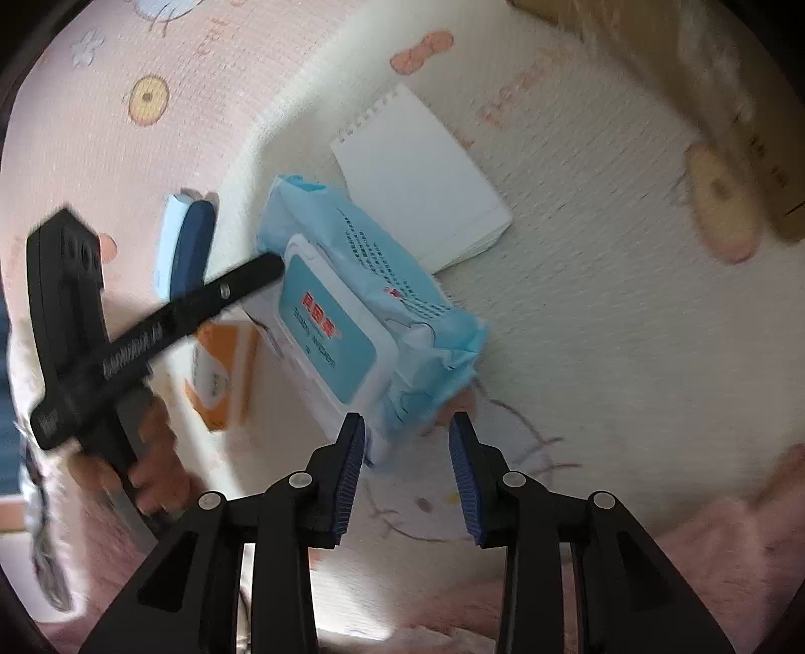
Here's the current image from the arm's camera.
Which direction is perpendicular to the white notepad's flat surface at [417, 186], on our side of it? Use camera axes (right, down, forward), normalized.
[-0.54, 0.03, -0.84]
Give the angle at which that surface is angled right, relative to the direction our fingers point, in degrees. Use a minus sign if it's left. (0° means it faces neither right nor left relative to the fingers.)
-33
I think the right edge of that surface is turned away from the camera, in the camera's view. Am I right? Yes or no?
no
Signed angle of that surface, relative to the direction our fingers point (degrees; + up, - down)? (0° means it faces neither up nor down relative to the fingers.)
10
